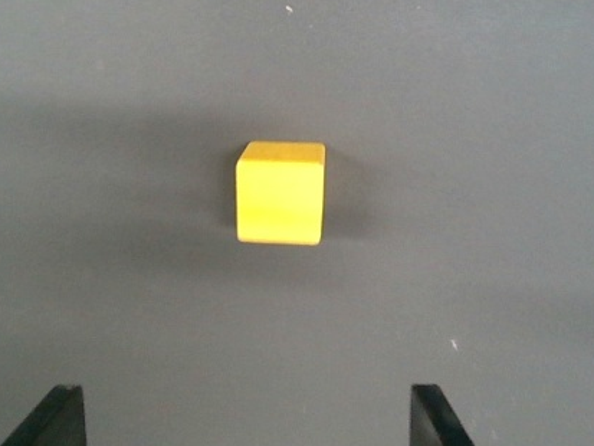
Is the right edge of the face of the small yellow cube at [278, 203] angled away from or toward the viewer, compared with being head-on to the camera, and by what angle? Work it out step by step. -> Normal (right, down, forward): [-0.01, 0.37, -0.93]
Result: Toward by 3 degrees
